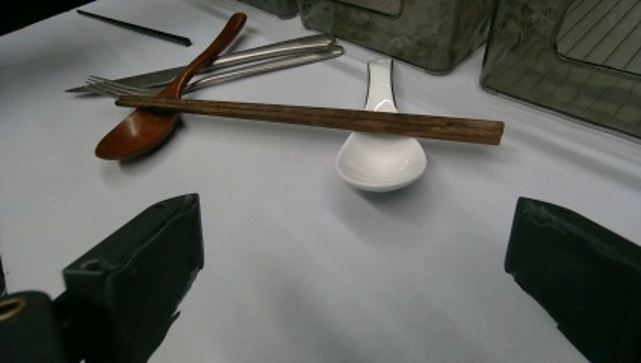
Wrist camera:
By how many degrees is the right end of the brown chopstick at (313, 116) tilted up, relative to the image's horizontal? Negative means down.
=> -5
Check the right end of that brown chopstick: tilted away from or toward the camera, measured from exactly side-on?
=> Toward.
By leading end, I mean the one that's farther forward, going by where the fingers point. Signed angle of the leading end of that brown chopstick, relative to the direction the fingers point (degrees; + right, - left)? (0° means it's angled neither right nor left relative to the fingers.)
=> -67
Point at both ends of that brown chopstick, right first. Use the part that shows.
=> (502, 133) and (115, 99)
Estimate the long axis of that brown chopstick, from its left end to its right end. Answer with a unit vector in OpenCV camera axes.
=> [0.92, 0.15, -0.36]
